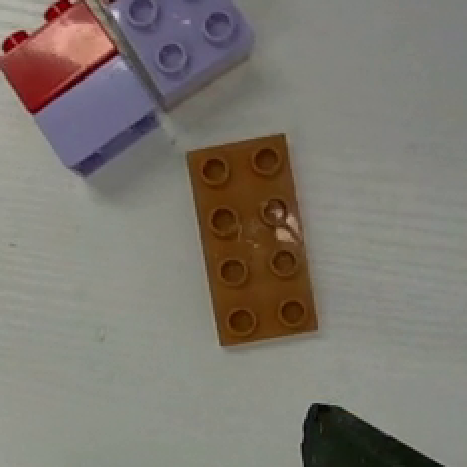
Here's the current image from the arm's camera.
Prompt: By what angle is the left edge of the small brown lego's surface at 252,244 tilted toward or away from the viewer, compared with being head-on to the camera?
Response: 5° toward

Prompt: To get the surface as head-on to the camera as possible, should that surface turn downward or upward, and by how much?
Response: 0°

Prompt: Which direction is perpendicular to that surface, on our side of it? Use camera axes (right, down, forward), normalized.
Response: (0.07, -0.01, -1.00)

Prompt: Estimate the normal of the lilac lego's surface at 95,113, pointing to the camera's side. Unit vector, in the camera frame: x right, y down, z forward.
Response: (0.04, -0.02, -1.00)

